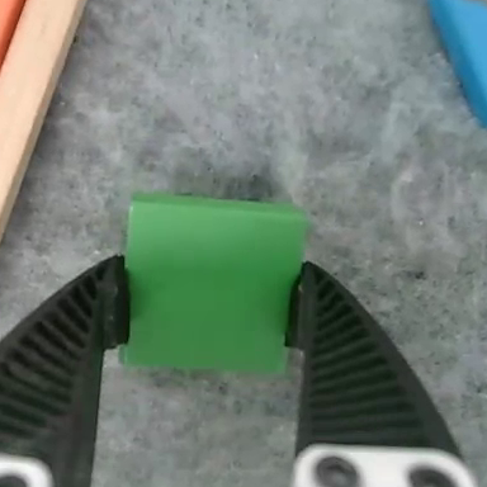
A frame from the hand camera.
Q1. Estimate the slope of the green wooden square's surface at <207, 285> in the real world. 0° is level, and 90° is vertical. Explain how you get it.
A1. Normal (right, down, forward): [0.09, 0.28, -0.96]
Up: [0.17, 0.11, -0.98]
Result: 11°

